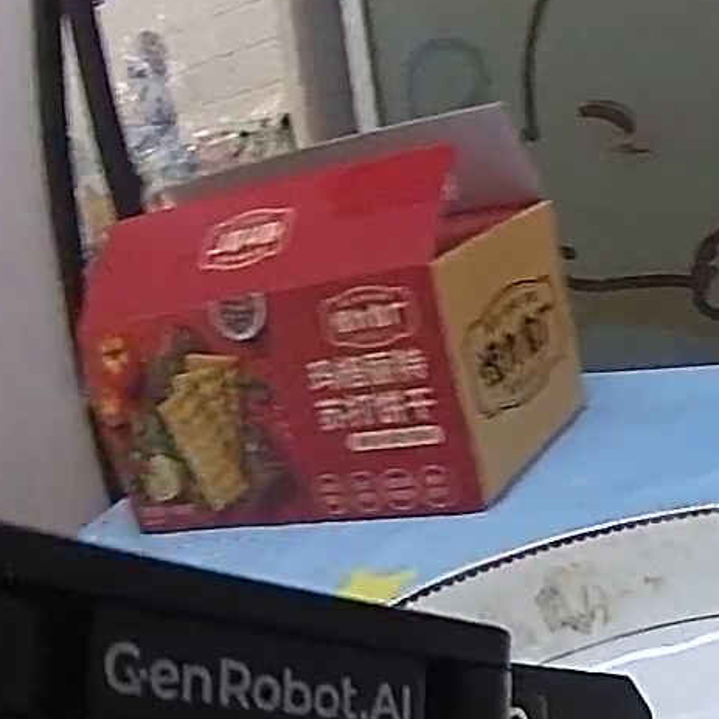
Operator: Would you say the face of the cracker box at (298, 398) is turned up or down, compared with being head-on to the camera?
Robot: down
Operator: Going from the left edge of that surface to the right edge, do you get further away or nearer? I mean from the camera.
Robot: nearer
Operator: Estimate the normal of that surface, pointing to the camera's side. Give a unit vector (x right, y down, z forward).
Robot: x=-0.53, y=0.31, z=-0.79
